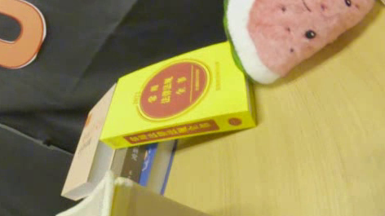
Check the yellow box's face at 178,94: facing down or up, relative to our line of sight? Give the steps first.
Normal (right, down, forward): [-0.48, -0.54, -0.69]
Result: up
